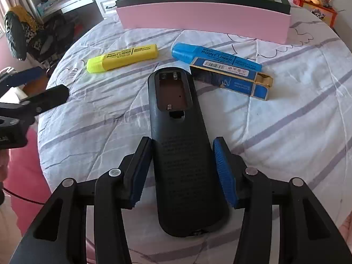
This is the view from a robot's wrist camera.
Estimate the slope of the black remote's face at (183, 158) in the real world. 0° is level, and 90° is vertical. 9°
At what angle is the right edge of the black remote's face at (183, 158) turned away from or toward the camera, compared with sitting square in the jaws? 0°
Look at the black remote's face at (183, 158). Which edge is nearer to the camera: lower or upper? lower
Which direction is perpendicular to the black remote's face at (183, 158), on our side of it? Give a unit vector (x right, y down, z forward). (-0.02, -0.48, -0.87)
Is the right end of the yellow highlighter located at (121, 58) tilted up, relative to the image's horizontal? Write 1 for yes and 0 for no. 1
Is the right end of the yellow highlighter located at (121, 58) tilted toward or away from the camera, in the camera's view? toward
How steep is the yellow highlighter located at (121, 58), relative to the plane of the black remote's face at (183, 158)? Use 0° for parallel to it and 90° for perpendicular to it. 8°
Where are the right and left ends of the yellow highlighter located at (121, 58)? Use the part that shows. (158, 50) and (86, 69)
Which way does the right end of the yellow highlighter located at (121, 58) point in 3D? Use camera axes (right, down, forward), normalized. (0.98, -0.17, -0.09)
